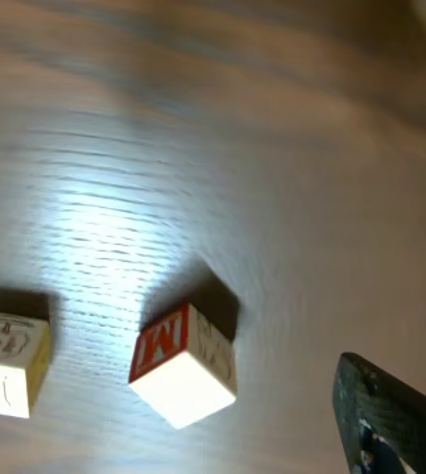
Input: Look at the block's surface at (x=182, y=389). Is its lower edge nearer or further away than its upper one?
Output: Further away
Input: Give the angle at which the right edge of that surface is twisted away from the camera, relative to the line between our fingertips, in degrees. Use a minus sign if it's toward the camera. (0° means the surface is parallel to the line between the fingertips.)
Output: -5
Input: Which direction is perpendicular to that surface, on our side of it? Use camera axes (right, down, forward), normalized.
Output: [0.04, 0.42, -0.91]
